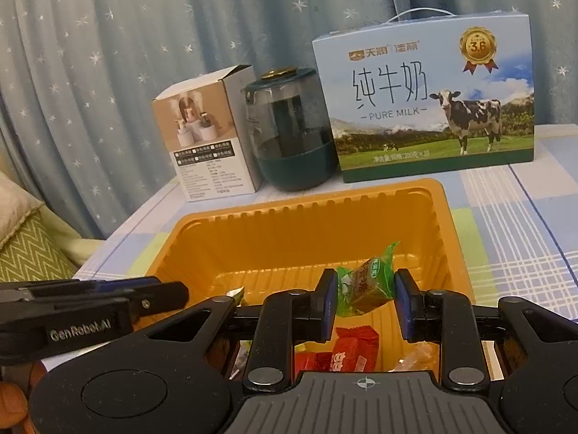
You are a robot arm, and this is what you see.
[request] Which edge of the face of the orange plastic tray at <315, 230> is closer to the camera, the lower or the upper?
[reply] Upper
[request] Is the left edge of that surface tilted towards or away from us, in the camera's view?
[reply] Away
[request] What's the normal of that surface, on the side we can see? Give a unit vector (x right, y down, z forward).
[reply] x=-0.27, y=0.42, z=-0.87
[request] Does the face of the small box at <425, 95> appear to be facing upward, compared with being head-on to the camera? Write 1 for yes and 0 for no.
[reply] 0
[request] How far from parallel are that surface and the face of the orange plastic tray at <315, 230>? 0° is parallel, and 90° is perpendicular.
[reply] 9°
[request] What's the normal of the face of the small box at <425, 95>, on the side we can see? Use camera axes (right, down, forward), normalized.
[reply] x=-0.28, y=0.55, z=-0.79
